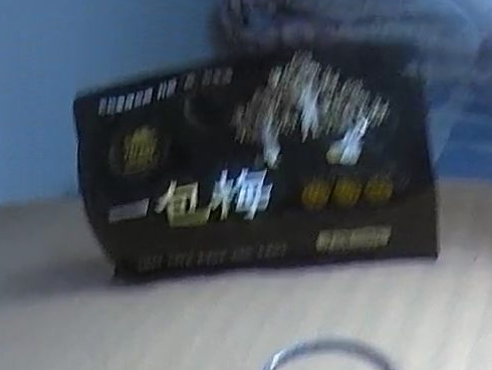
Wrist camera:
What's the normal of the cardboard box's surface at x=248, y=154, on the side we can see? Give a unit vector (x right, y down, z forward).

(-0.21, -0.05, -0.98)

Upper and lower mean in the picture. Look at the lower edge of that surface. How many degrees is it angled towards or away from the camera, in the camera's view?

6 degrees towards the camera

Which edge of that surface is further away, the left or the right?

the left edge

